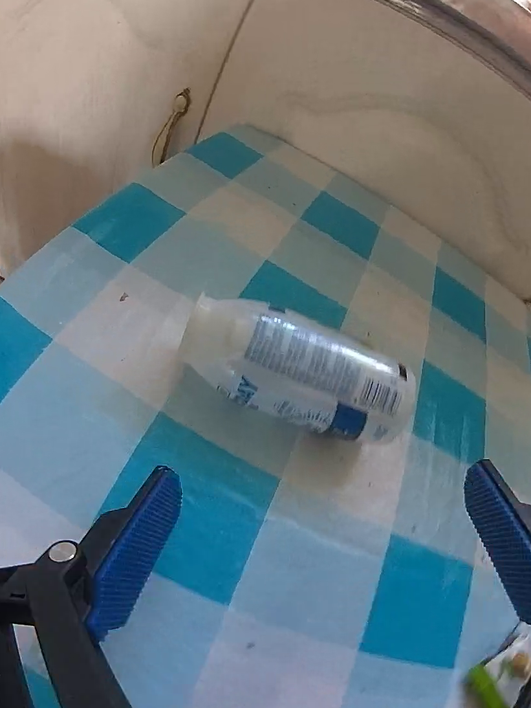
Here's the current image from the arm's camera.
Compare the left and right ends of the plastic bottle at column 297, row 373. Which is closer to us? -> left
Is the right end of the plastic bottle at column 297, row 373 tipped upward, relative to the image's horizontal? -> no
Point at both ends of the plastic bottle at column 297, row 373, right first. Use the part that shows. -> column 410, row 419 and column 184, row 326
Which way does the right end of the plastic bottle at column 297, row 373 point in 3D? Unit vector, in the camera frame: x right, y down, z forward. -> [0.92, 0.38, 0.10]
